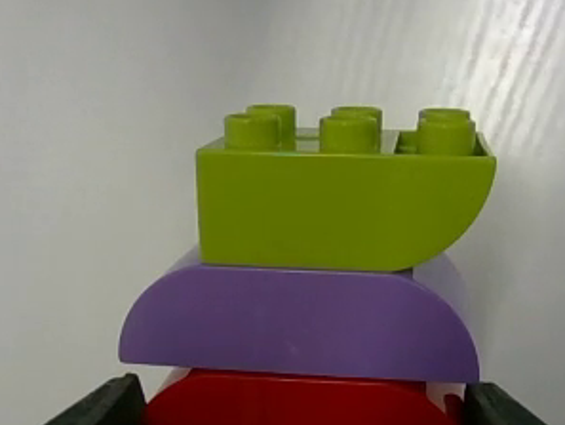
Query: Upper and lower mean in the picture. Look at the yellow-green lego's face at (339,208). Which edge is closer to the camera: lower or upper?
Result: Upper
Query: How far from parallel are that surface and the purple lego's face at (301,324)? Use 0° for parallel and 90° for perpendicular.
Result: 3°
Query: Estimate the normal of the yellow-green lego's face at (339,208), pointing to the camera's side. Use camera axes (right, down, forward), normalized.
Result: x=-0.19, y=0.26, z=-0.95
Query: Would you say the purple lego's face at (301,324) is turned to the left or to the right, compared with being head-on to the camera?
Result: Left
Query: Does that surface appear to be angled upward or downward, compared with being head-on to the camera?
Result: Down
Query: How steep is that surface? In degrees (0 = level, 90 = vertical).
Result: 13°
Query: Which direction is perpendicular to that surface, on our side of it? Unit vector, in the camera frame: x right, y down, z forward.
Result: x=-0.18, y=0.22, z=-0.96
